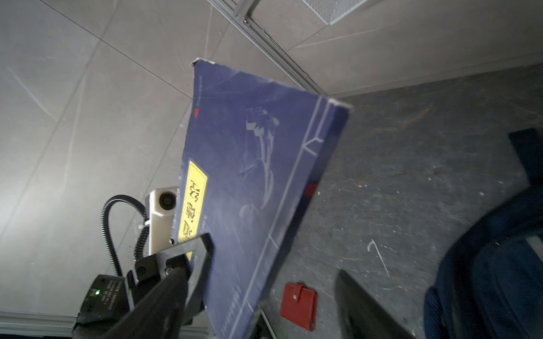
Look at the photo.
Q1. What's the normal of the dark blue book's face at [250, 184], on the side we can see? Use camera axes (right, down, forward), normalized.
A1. [-0.72, 0.06, -0.70]

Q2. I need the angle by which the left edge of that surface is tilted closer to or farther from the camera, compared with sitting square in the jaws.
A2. Farther by 49°.

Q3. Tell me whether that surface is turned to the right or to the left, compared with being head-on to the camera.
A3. Left.

